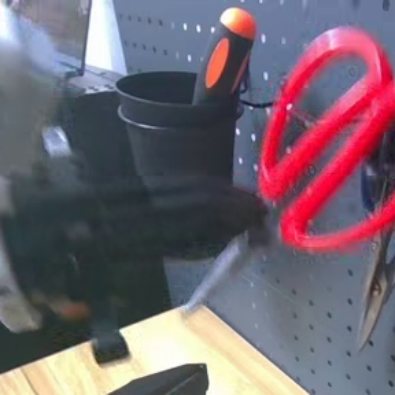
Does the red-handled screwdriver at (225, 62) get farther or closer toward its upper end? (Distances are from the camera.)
Closer

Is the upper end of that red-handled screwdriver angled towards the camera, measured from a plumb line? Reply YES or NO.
YES

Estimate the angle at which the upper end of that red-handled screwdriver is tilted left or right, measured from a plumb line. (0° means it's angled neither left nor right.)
29° right

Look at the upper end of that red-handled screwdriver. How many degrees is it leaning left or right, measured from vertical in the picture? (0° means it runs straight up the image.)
22° right

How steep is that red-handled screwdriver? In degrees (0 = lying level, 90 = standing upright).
58°

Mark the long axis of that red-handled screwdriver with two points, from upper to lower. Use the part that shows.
(245, 11) and (206, 110)

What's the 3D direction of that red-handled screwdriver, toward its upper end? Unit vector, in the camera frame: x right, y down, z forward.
[0.34, -0.76, -0.55]

